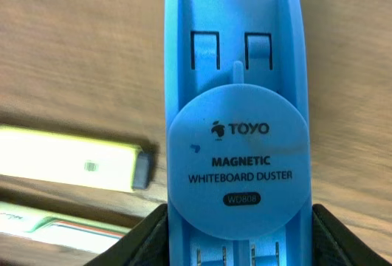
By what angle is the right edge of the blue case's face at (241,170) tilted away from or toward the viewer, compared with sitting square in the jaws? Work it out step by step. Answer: Normal (right, down, forward): (-0.07, -0.03, -1.00)
Line between the fingertips: (0.98, 0.01, -0.17)
Result: 6 deg away.
